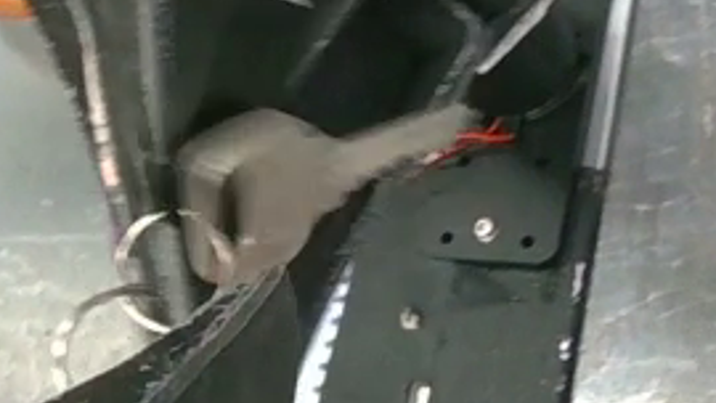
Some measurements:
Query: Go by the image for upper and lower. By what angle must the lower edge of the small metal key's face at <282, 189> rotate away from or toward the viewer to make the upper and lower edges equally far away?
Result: turn it 2° away from the viewer
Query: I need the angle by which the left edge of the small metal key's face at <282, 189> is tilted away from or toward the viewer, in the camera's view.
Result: 32° toward
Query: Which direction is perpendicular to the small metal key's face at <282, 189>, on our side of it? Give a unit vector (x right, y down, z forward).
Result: x=0.58, y=-0.02, z=-0.82
